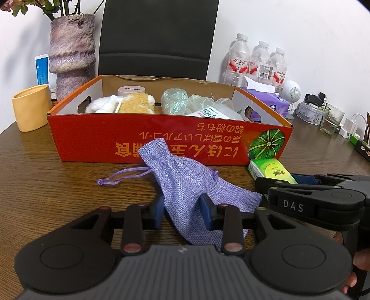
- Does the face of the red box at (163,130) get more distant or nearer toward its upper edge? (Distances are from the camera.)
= Nearer.
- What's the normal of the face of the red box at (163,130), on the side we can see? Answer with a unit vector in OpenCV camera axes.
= [0.13, 0.61, -0.78]
